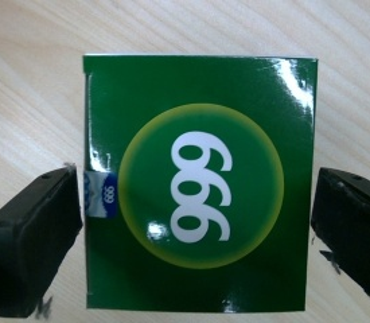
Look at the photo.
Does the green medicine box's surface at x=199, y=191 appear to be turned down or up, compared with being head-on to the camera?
Down.
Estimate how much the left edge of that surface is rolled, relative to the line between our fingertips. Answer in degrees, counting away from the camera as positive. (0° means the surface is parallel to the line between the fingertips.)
1
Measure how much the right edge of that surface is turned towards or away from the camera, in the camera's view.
5 degrees away.
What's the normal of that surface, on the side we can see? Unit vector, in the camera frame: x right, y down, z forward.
x=0.03, y=0.10, z=-0.99
